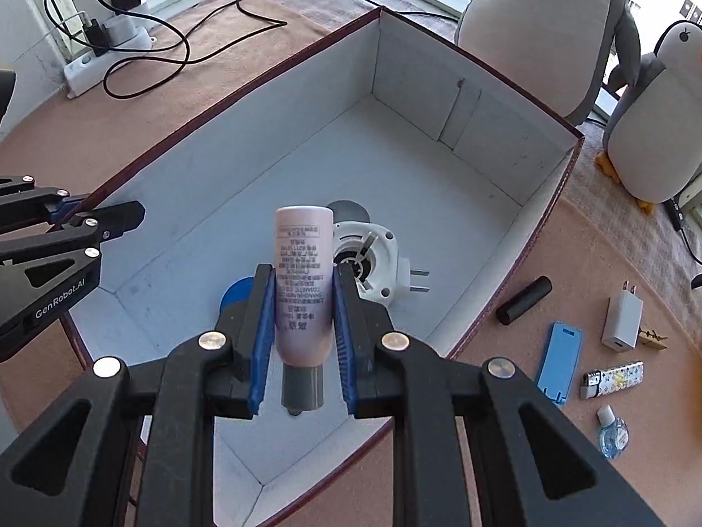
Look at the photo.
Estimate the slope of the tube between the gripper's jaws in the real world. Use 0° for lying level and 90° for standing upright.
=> 22°
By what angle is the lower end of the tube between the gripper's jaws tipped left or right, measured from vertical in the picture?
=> 0°
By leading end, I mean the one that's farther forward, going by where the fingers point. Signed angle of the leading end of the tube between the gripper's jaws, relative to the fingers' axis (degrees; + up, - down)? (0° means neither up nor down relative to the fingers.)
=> 66
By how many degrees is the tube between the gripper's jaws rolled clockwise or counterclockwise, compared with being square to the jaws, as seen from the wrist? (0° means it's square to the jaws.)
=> 0°
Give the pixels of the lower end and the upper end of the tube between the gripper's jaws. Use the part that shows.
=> 304,414 and 304,206
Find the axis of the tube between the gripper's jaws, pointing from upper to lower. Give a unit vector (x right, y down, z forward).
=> [0.01, 1.00, 0.07]
